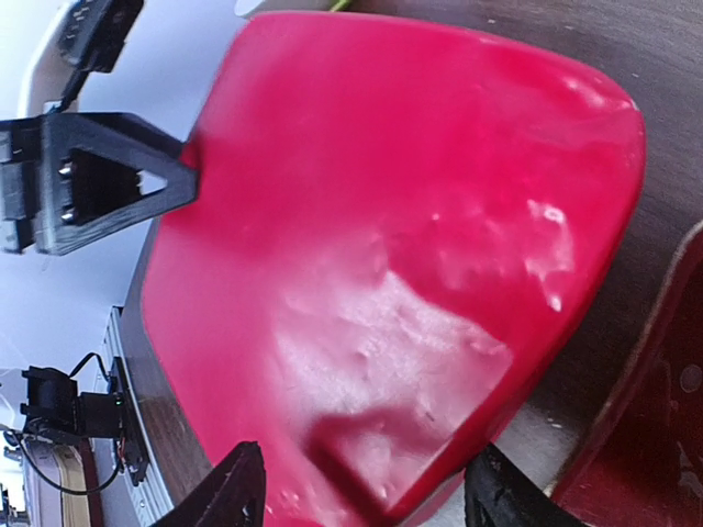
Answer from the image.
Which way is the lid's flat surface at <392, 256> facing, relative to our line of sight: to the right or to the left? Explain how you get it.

Normal (right, down, forward): (-0.63, -0.13, -0.76)
Result: to the left

